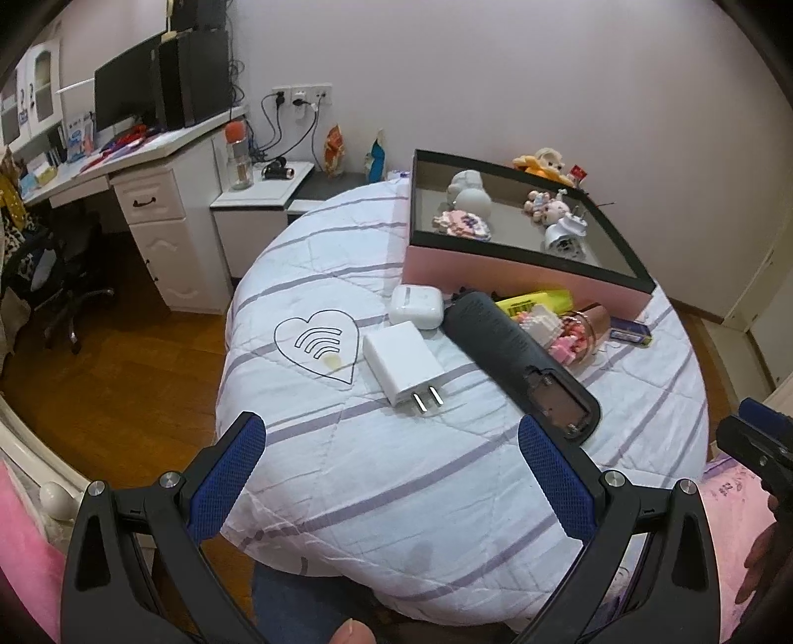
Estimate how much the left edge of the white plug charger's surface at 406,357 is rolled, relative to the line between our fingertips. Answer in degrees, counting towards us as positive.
3
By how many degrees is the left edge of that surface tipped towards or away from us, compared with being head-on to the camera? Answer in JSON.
{"direction": "towards", "degrees": 8}
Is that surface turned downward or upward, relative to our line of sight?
up
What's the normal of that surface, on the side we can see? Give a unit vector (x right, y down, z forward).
[0.08, -0.62, -0.78]
